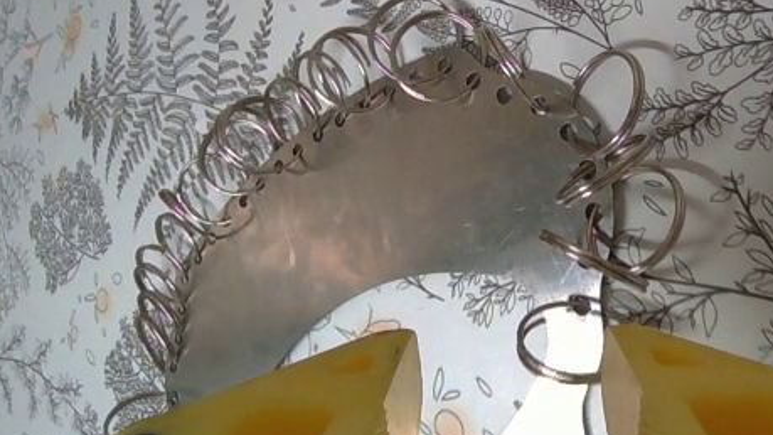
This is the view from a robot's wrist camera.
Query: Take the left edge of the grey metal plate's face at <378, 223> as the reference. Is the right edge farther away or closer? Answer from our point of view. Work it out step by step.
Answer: Normal (right, down, forward): x=-0.69, y=0.03, z=-0.72
Result: closer
